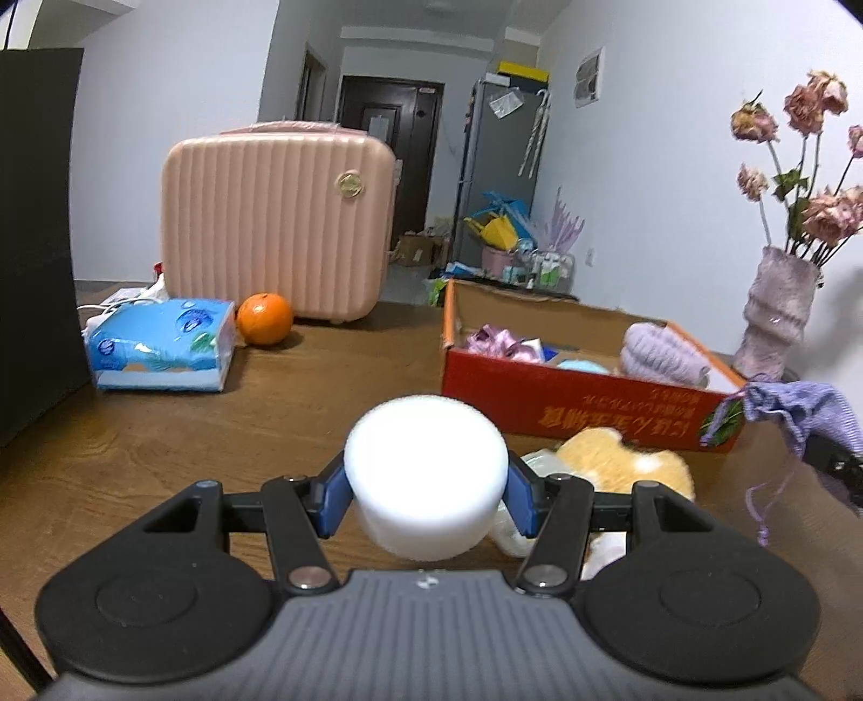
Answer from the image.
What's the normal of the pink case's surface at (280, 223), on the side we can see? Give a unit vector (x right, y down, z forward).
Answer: [0.07, 0.41, -0.91]
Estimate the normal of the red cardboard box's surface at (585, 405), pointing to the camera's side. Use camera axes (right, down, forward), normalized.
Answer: [-0.06, 0.45, -0.89]
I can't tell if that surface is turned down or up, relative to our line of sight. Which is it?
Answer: Down
